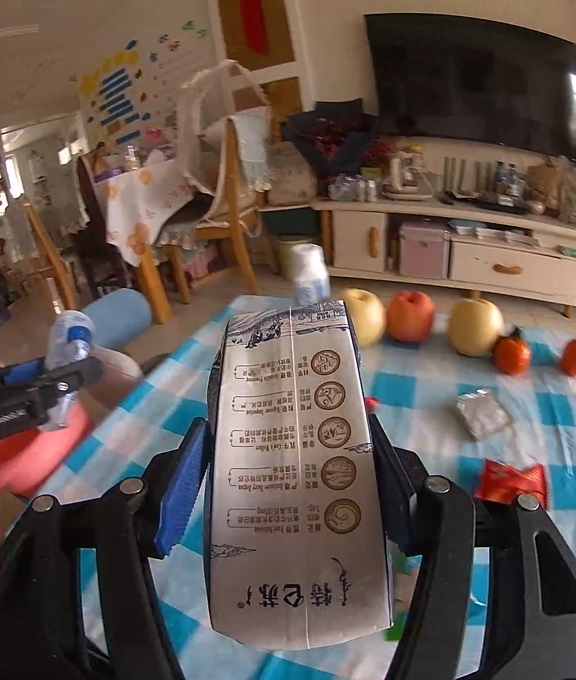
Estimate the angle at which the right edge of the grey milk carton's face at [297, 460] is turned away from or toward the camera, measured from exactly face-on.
Toward by 8°

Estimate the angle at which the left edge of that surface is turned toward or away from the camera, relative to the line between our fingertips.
Away by 10°

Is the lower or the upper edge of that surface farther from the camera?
Upper

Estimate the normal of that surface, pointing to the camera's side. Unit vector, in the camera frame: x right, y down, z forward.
x=-0.17, y=-0.64, z=-0.75

